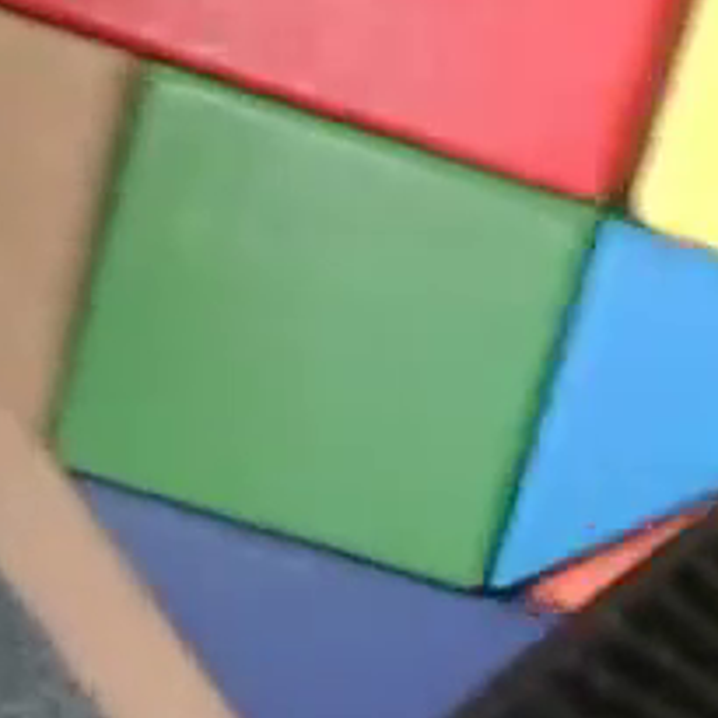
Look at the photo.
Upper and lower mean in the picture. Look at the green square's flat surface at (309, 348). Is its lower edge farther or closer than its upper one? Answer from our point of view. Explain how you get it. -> Normal (right, down, forward): [-0.37, 0.37, -0.85]
Result: farther
